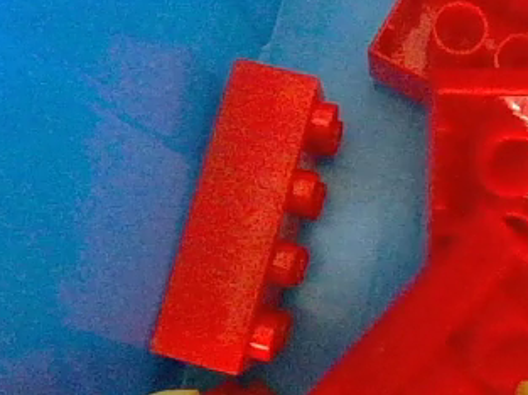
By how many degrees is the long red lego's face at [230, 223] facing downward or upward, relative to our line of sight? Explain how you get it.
Normal (right, down, forward): x=-0.13, y=-0.12, z=-0.98
Result: Up by 5°
